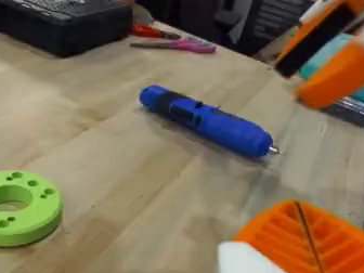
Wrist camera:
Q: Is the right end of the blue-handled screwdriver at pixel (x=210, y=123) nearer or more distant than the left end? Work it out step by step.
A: Ends: right (x=278, y=154); left (x=141, y=91)
Axis, left to right (right, down, forward): [0.85, 0.39, -0.36]
Result: Nearer.
